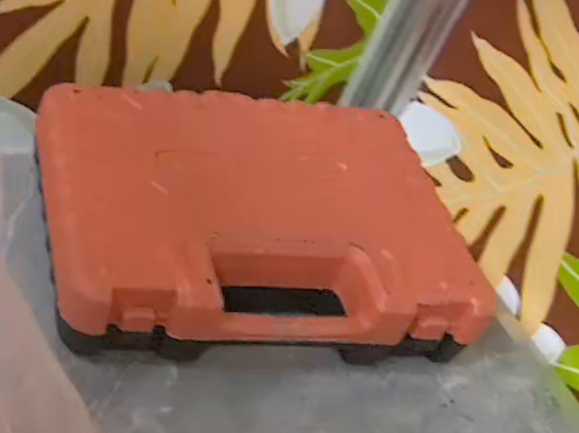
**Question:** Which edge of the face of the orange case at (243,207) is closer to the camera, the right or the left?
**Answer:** left

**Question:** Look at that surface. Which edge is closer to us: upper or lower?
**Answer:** lower

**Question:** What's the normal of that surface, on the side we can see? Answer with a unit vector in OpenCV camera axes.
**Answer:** (0.35, -0.72, -0.60)

